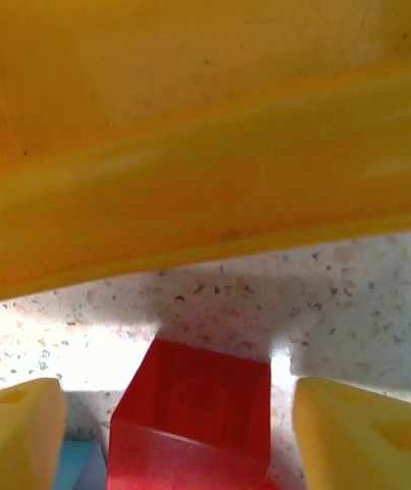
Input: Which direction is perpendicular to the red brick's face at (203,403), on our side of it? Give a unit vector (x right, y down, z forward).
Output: (0.15, -0.93, -0.34)
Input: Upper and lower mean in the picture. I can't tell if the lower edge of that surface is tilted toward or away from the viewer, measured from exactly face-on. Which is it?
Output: toward
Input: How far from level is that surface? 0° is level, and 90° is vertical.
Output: 90°
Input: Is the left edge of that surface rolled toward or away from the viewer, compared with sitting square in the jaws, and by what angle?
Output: toward by 8°
